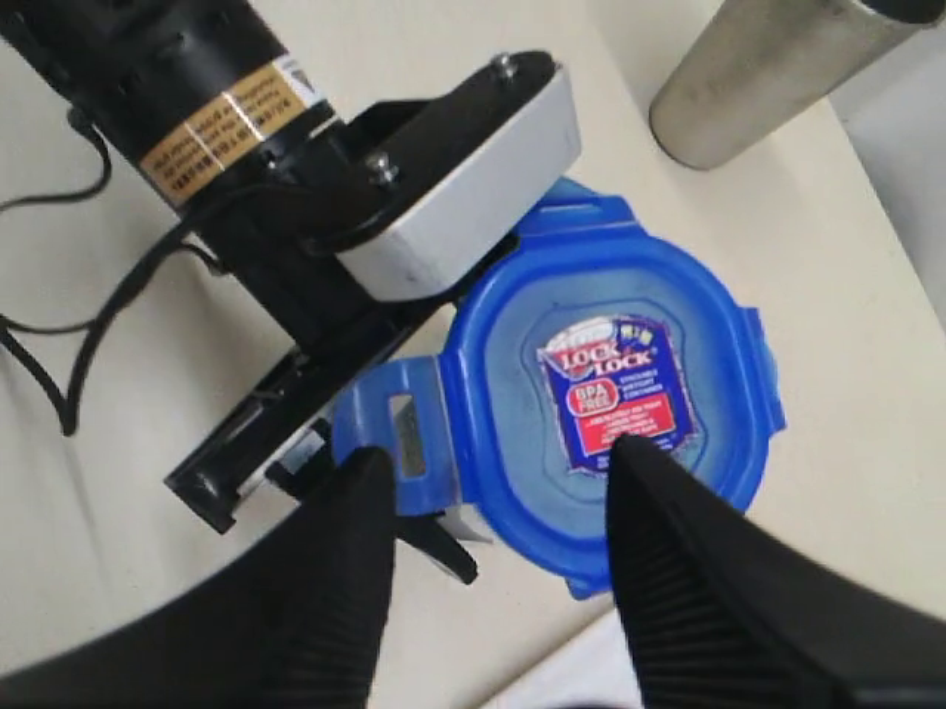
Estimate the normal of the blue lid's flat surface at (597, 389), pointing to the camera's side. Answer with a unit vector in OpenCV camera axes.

x=0.31, y=-0.21, z=-0.93

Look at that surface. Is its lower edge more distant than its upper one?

No.

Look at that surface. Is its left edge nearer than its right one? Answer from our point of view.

Yes.

